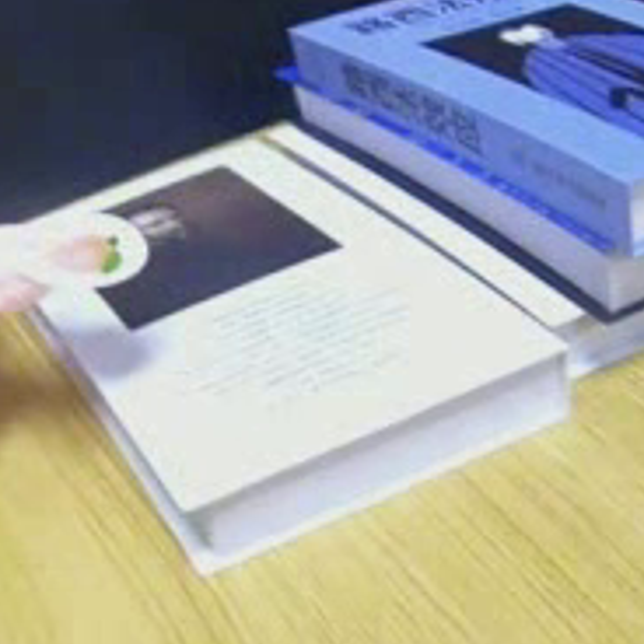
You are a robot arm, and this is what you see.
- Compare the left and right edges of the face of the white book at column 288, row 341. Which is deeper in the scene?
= The left edge.
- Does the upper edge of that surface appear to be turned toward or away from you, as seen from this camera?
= Away from me.
